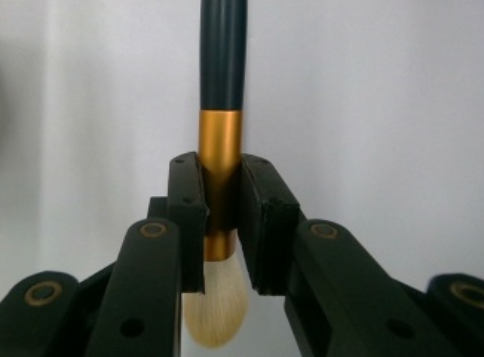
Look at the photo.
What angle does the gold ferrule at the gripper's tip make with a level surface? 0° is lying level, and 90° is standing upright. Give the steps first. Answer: Ends: lower (222,261); upper (221,110)
Axis, upper to lower (right, down, forward): x=-0.02, y=0.92, z=0.39
Up: x=0.24, y=0.01, z=-0.97
Result: 22 deg
